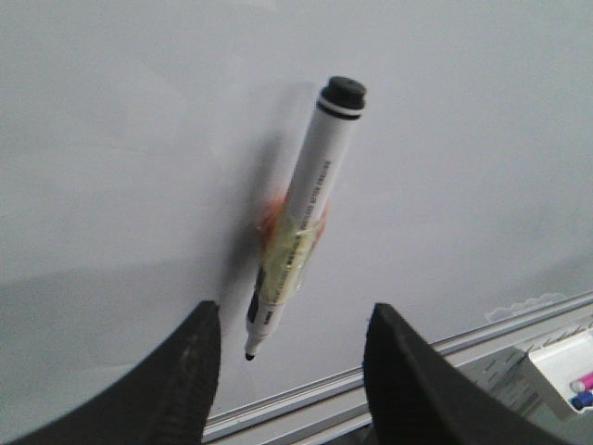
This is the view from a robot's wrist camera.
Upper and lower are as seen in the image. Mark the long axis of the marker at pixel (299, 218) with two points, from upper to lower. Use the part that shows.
(348, 78) and (250, 360)
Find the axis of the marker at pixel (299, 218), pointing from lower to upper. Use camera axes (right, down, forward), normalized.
[0.28, -0.81, -0.52]
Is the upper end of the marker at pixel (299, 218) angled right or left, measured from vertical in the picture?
right
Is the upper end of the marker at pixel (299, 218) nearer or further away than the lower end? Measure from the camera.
nearer
